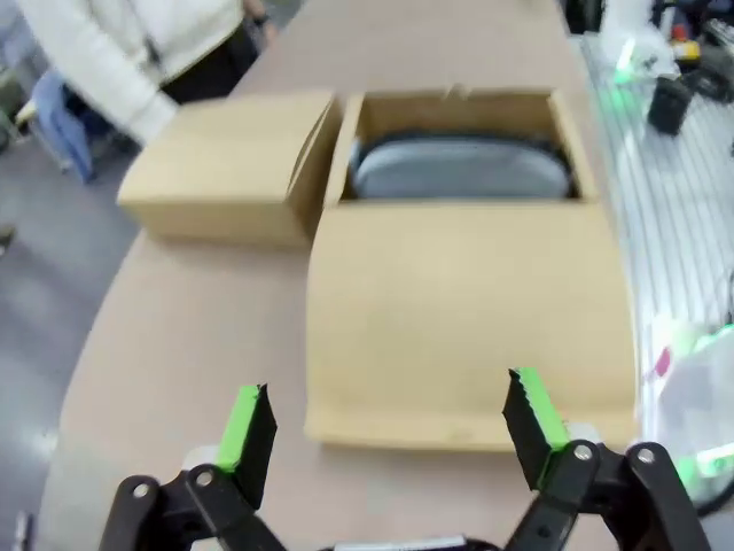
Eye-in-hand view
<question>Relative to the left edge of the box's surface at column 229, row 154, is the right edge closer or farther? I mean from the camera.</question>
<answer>Closer</answer>
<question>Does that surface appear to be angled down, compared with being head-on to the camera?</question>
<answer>Nope</answer>
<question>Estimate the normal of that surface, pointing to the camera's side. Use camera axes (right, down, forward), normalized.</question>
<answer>[-0.17, -0.52, -0.84]</answer>
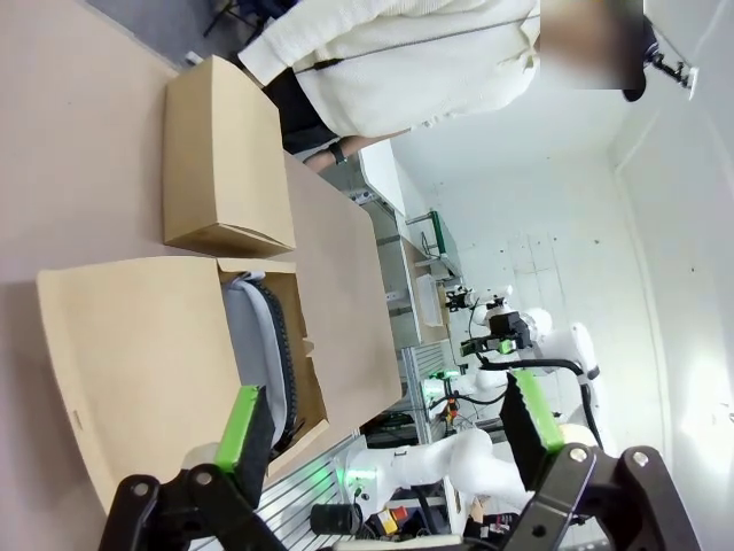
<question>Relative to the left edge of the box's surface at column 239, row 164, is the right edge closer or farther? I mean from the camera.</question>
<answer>Farther</answer>
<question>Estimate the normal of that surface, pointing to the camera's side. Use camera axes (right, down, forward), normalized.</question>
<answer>[0.93, -0.21, -0.31]</answer>
